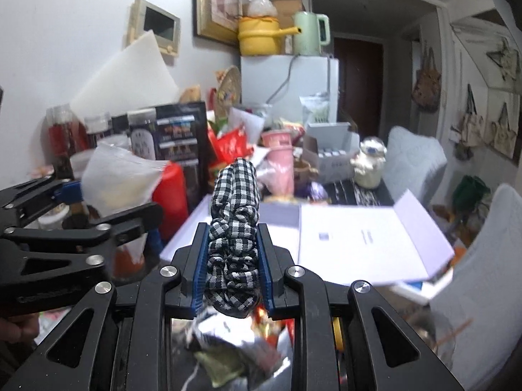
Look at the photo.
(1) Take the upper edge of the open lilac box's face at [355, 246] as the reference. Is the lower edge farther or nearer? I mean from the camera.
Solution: Nearer
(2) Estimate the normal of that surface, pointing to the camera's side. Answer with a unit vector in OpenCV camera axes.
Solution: (-0.03, -0.88, -0.47)
